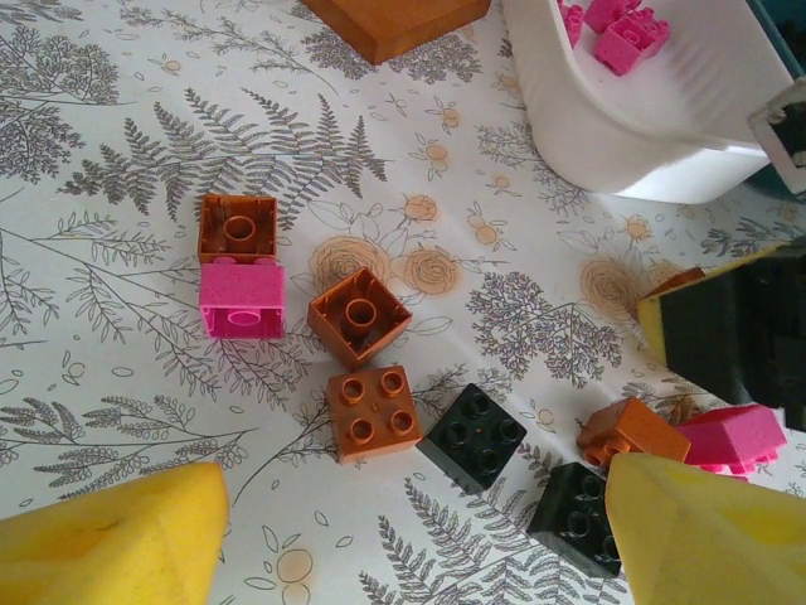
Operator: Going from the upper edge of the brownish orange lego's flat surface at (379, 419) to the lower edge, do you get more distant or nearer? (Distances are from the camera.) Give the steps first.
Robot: Normal (right, down, forward): (0.13, -0.50, -0.86)
Result: Nearer
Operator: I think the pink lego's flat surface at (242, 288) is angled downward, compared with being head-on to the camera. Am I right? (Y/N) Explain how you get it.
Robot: Normal (right, down, forward): (0.19, -0.44, -0.88)
Result: N
